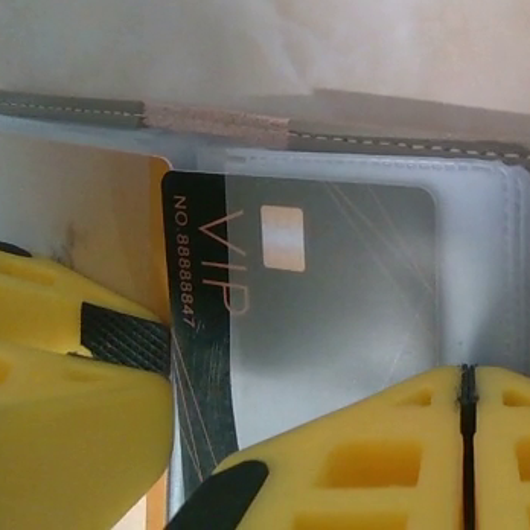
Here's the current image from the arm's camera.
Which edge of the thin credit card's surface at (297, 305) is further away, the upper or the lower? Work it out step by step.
Normal (right, down, forward): [-0.60, 0.25, -0.76]
Result: lower
